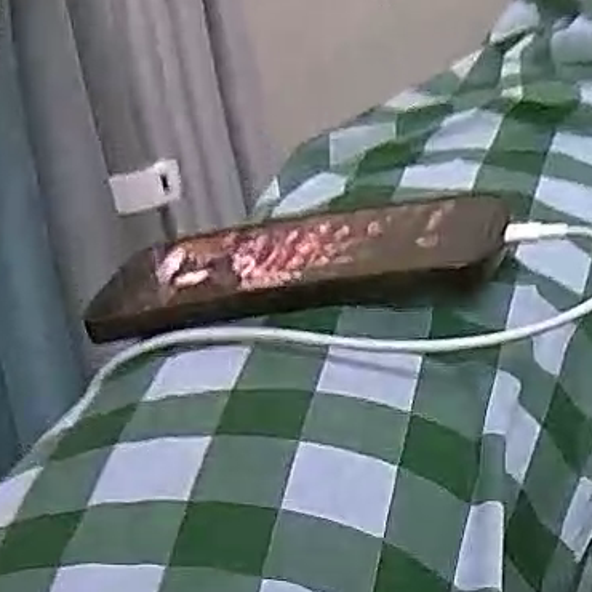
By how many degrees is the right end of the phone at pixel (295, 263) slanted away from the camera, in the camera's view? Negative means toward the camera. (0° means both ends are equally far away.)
-15
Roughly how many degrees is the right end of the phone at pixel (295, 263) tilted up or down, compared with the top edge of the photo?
10° up
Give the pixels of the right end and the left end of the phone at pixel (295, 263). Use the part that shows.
(510, 235) and (83, 308)
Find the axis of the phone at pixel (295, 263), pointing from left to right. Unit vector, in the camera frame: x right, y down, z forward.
(0.96, -0.12, -0.25)
